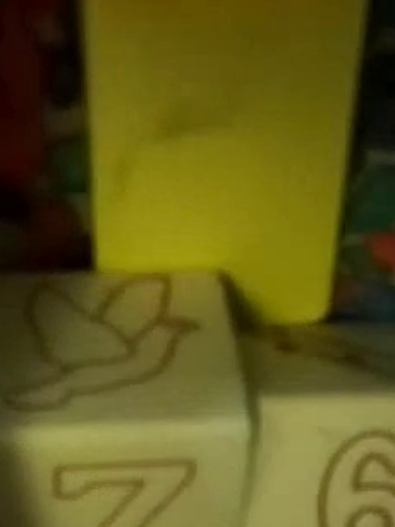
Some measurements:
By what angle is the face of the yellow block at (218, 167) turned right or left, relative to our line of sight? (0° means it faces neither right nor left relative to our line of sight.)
6° right

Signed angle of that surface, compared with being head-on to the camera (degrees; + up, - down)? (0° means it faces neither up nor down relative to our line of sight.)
-9

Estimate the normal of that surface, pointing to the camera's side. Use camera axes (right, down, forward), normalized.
(0.08, 0.23, -0.97)

